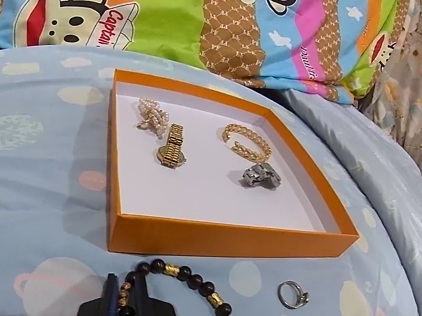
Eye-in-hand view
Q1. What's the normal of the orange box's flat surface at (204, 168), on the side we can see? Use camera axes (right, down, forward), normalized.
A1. x=0.40, y=-0.75, z=-0.53

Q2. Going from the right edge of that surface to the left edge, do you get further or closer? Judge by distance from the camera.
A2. Closer

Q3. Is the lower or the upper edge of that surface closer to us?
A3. The lower edge

